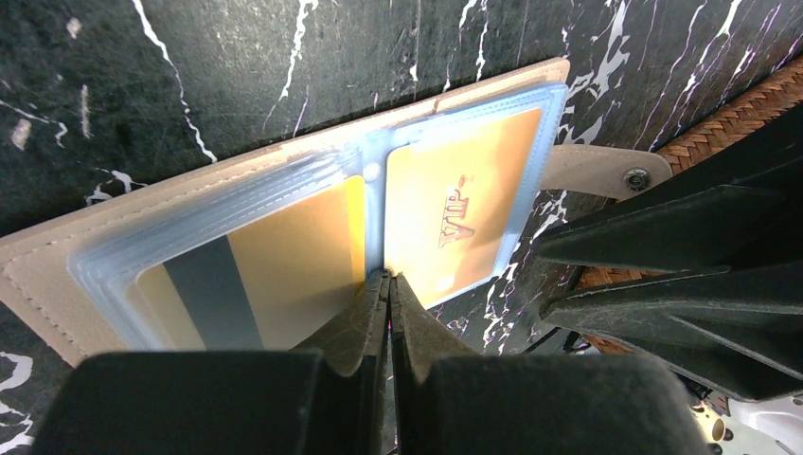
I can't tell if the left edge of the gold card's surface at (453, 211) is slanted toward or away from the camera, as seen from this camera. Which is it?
toward

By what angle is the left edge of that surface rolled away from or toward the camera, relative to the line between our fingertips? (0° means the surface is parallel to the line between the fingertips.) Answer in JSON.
{"direction": "toward", "degrees": 30}

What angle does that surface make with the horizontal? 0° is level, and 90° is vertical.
5 deg

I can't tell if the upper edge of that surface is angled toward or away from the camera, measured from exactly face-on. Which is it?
toward

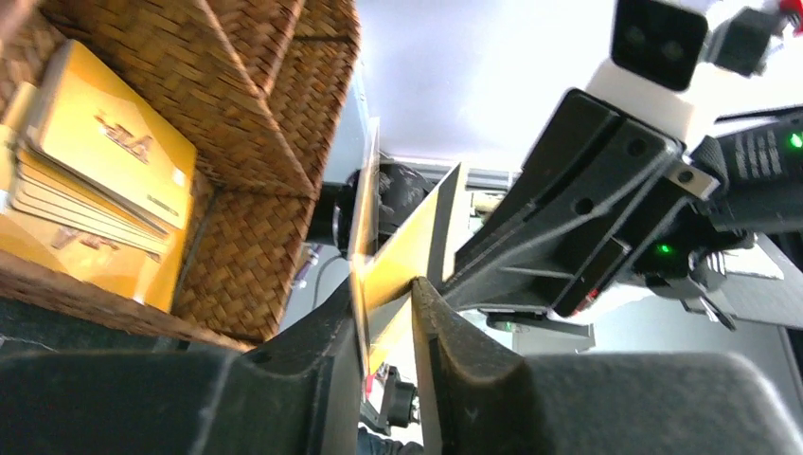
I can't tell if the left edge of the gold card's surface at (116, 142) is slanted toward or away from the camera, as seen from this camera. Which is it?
toward

